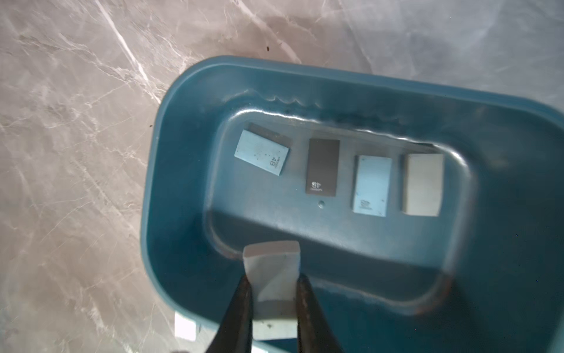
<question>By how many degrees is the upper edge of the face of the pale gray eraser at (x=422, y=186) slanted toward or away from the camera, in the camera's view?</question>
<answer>Toward the camera by 6 degrees</answer>
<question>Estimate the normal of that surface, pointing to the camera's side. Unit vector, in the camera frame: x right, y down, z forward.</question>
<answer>[-0.15, 0.07, -0.99]</answer>
